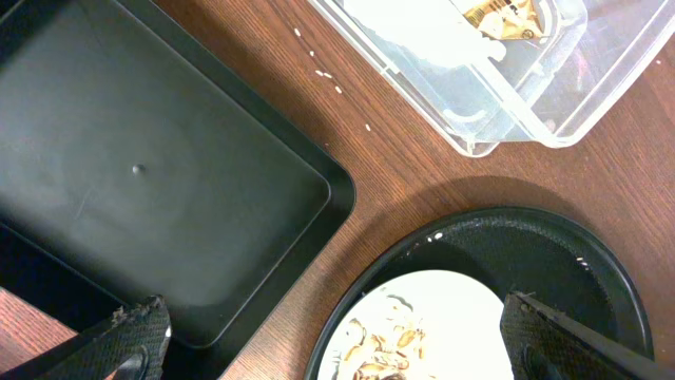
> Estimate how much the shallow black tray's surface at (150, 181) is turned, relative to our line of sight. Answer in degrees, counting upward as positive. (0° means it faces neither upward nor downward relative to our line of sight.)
-1
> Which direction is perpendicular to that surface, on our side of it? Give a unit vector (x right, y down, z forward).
x=0.23, y=0.04, z=-0.97
